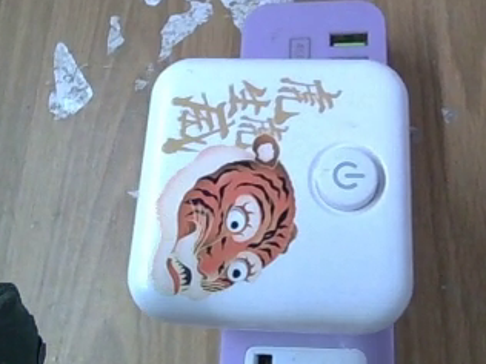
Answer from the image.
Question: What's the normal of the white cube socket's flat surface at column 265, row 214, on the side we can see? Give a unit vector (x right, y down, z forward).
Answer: x=-0.14, y=-0.24, z=-0.96

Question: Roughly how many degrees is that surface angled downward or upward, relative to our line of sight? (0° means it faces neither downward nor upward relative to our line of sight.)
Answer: 11 deg up

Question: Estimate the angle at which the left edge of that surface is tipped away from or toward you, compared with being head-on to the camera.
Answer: 6 deg away

